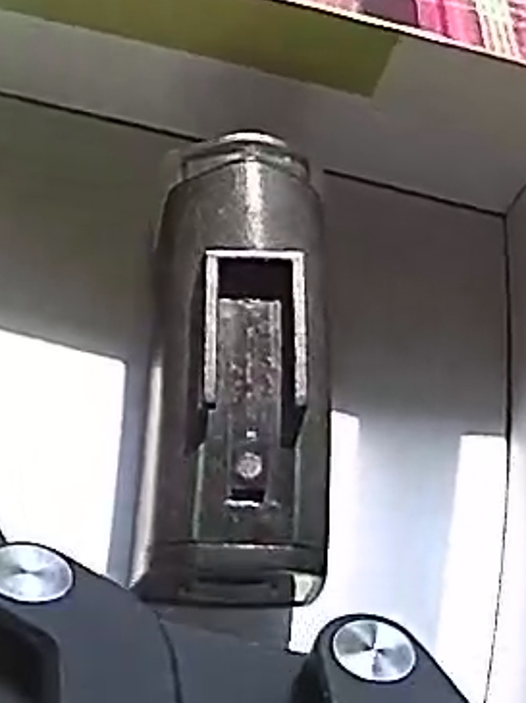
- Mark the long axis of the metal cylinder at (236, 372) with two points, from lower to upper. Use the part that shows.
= (223, 609) and (231, 135)
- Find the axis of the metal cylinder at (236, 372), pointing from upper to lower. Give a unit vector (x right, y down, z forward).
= x=0.03, y=0.92, z=-0.40
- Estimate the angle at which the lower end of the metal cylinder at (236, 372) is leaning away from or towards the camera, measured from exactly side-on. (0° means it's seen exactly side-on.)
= Towards the camera by 24°.
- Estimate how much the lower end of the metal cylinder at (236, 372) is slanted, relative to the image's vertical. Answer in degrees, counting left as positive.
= 1
